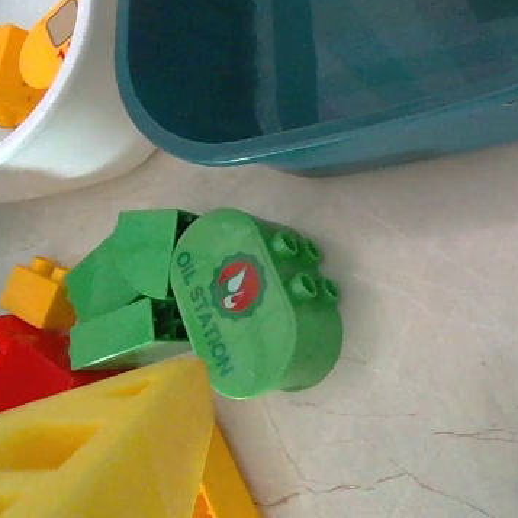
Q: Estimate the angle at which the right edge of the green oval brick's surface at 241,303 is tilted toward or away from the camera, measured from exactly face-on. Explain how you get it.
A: Normal (right, down, forward): (-0.56, -0.13, -0.81)
Result: Toward the camera by 36 deg
